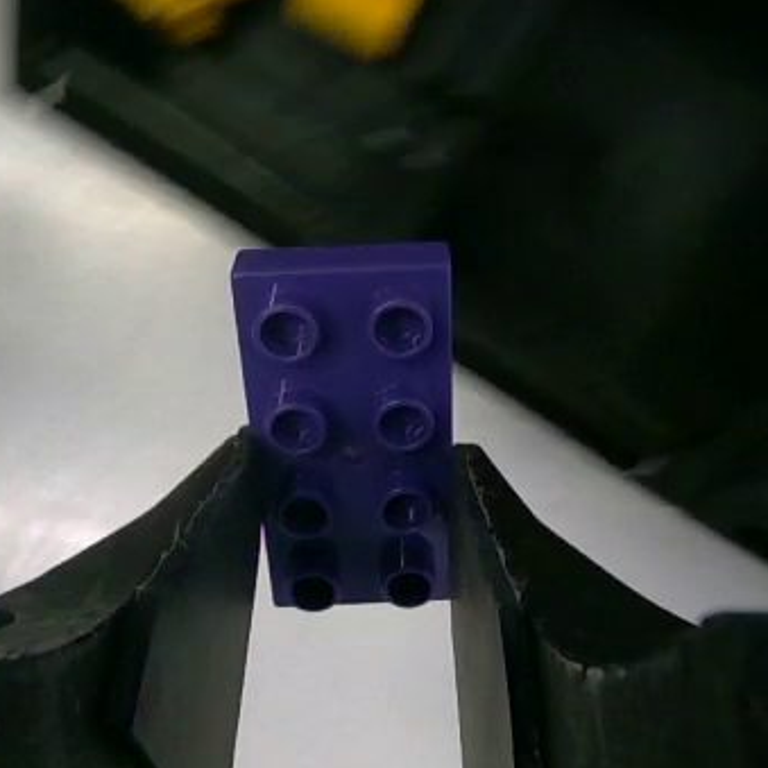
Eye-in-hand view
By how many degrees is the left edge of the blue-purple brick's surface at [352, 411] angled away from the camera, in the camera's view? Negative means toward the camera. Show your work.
Normal (right, down, forward): (-0.03, 0.43, -0.90)
Result: 4
